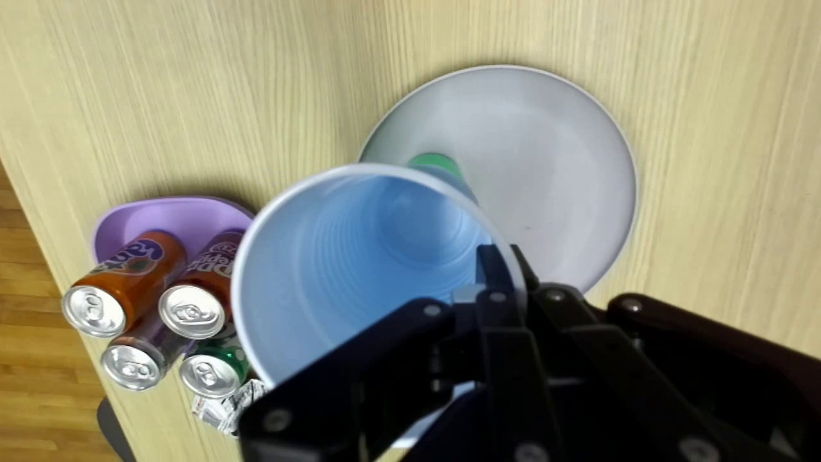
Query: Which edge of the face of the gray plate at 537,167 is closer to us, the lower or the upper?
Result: upper
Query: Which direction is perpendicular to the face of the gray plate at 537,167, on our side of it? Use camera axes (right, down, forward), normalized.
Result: x=-0.08, y=0.45, z=-0.89
